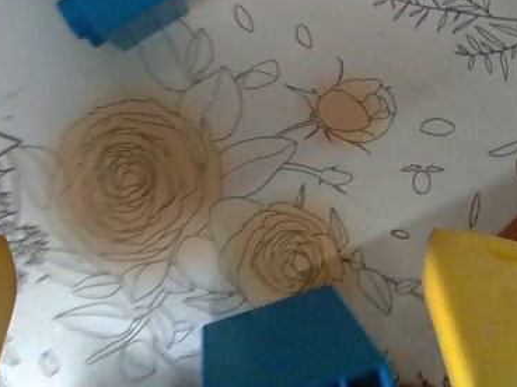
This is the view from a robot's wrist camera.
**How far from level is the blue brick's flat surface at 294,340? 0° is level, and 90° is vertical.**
89 degrees

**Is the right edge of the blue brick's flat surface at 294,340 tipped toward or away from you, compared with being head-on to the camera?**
toward

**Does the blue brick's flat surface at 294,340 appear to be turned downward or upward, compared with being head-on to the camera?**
up

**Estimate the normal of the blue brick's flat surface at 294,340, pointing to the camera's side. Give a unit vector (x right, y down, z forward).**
[-0.30, -0.94, -0.17]

